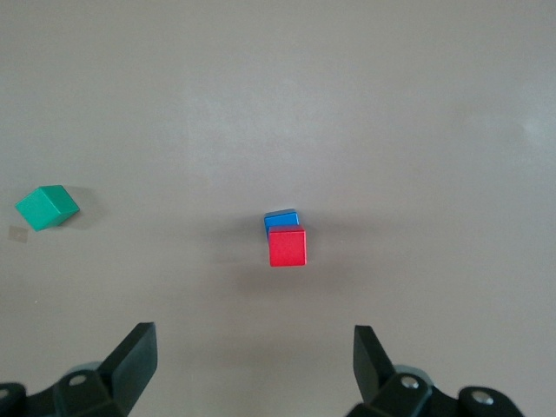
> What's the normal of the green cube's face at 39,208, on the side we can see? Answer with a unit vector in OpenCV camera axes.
x=0.00, y=0.15, z=-0.99
